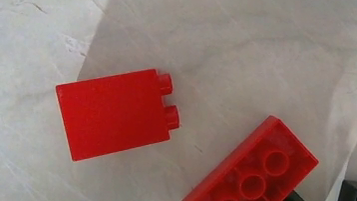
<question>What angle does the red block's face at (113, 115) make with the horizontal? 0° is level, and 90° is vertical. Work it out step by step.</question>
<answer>Normal (right, down, forward): [-0.01, 0.07, -1.00]
Up: [-0.01, 0.08, -1.00]
Result: 0°</answer>
